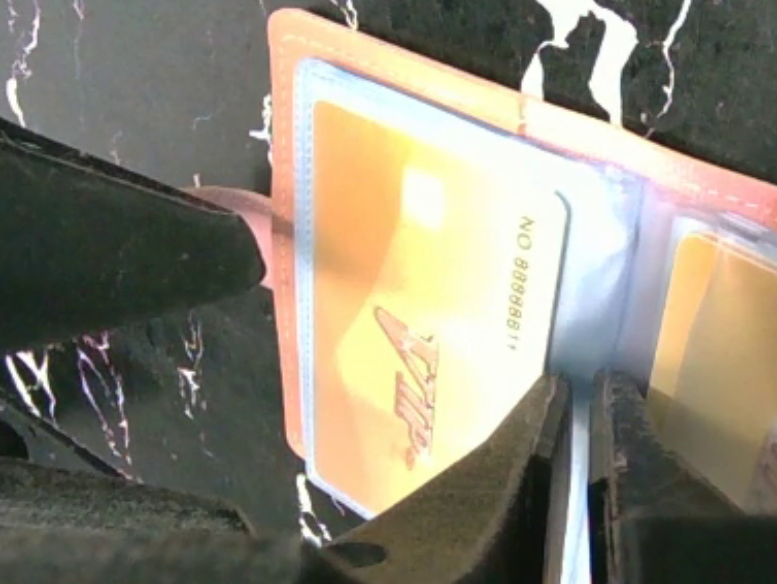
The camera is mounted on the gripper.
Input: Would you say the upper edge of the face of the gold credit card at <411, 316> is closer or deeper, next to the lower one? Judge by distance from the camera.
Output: closer
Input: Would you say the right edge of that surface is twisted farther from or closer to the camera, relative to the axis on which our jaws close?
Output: closer
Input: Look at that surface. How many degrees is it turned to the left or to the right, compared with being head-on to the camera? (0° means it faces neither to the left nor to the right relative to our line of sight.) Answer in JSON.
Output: {"direction": "left", "degrees": 48}
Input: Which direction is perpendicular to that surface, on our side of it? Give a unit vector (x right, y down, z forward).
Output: (-0.72, 0.30, -0.62)
